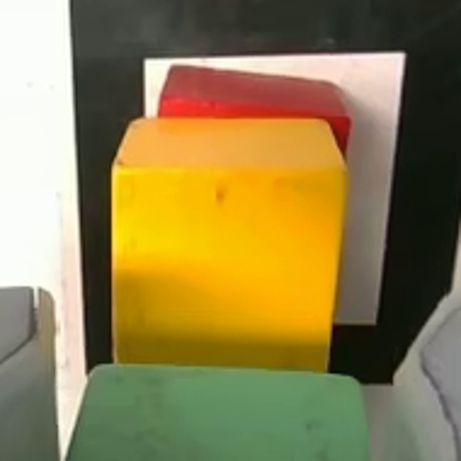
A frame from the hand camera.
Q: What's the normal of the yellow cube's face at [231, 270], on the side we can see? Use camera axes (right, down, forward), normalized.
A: [0.00, 0.27, -0.96]
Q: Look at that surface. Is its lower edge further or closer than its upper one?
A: Further.
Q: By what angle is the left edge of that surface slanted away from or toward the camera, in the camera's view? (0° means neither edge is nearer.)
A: 0°.
